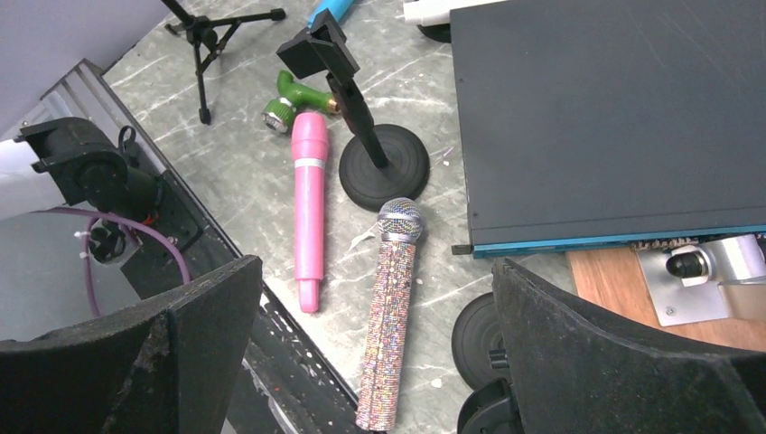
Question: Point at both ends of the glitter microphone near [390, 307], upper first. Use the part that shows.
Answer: [405, 198] and [372, 431]

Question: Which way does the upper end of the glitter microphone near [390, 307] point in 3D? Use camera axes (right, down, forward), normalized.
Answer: x=0.15, y=-0.97, z=0.20

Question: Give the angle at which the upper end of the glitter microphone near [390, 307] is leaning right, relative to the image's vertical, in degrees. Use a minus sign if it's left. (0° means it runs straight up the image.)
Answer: 8

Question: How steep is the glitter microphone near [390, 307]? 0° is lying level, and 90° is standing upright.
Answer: 2°

